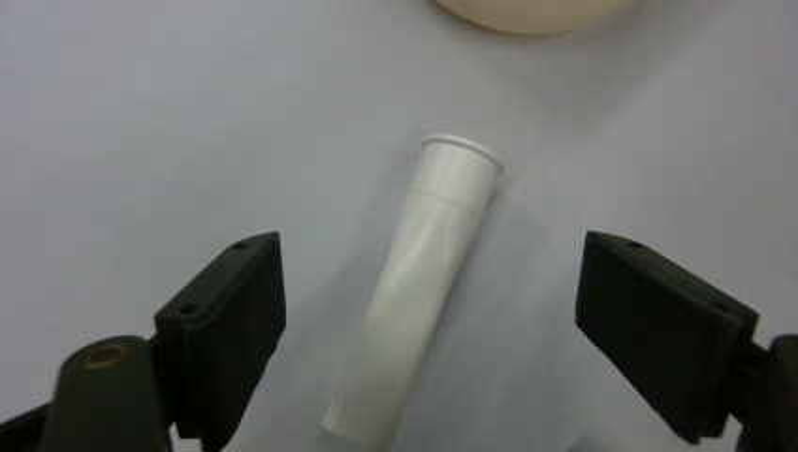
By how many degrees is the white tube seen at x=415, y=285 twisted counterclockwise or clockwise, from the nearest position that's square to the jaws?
24° clockwise

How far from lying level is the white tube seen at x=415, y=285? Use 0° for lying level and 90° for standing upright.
4°

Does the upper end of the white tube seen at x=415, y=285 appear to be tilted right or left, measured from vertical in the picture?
right

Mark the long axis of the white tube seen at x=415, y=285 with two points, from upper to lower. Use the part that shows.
x=472, y=141 and x=353, y=442

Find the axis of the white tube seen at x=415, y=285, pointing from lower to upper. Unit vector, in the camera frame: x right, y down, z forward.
x=0.37, y=-0.92, z=0.09

